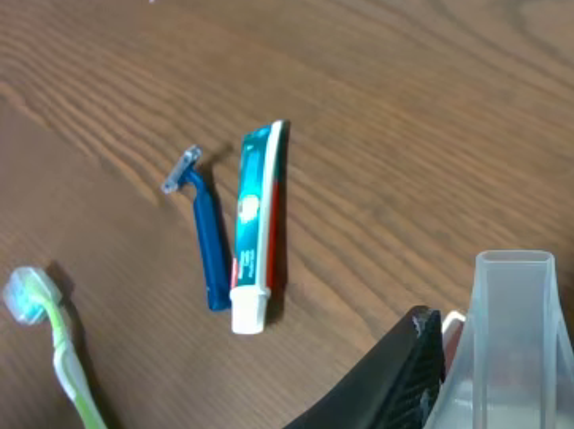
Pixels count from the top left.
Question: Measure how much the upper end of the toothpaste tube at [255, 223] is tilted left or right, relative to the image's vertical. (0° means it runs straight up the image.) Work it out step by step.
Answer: Ends: upper [263, 119]; lower [247, 333]
Result: 4 degrees right

